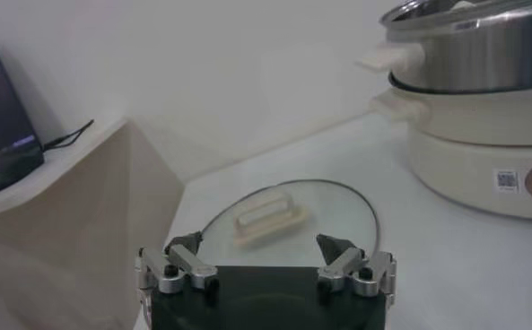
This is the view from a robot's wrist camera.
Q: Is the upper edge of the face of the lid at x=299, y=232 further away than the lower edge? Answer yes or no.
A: yes
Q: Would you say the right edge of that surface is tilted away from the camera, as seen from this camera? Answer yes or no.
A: no
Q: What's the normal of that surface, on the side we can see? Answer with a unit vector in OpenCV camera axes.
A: x=-0.31, y=-0.84, z=-0.44
